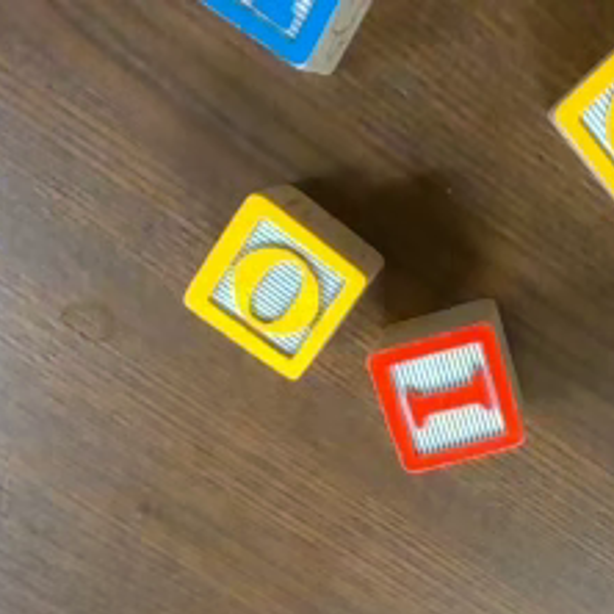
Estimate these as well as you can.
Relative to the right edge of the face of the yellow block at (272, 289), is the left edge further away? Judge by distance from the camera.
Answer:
Yes
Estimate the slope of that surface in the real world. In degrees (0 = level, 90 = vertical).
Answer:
2 deg
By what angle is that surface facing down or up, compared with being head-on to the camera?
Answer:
Down by 9 deg
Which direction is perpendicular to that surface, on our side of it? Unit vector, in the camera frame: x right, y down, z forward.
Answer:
[-0.21, 0.17, -0.96]
